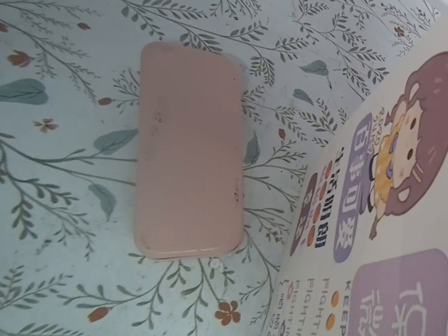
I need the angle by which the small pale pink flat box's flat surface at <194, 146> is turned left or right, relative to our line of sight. 1 deg right.
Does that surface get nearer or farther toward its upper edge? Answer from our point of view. Farther.
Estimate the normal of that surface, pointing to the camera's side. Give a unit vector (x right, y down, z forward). [0.07, -0.28, -0.96]
